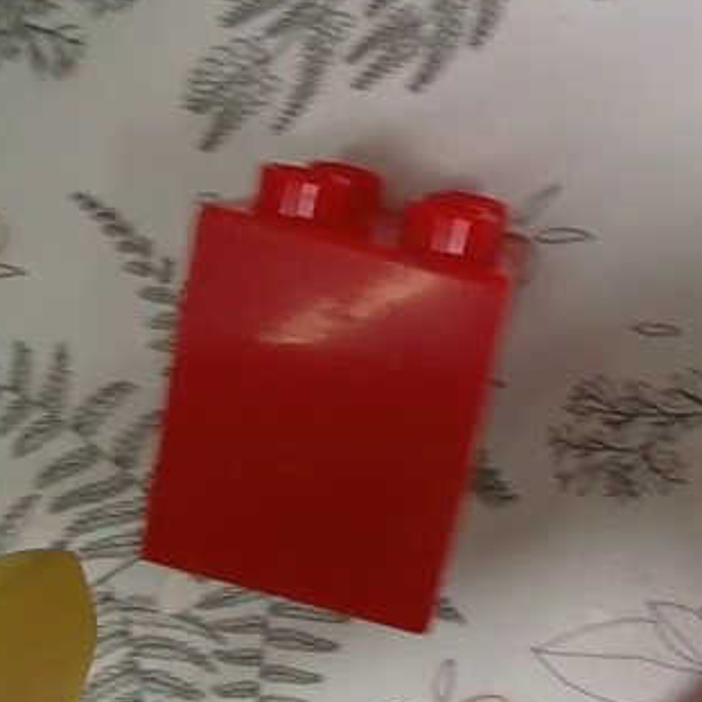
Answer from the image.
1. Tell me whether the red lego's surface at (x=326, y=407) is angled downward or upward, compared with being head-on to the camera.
Downward.
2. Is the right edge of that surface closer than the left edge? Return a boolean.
True
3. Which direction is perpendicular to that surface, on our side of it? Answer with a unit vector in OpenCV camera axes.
x=-0.26, y=0.26, z=-0.93
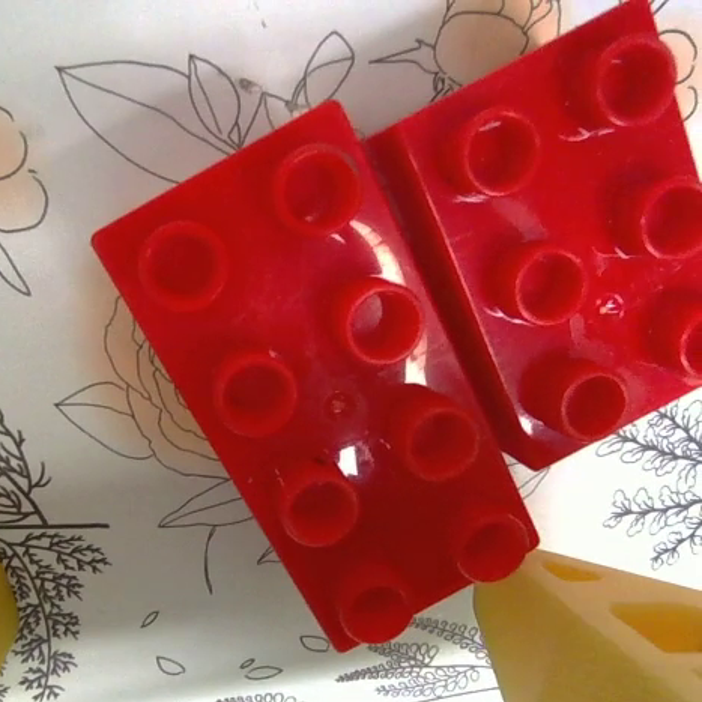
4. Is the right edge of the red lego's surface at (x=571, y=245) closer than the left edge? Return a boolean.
False
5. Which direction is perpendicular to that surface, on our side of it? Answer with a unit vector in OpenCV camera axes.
x=0.25, y=0.23, z=-0.94
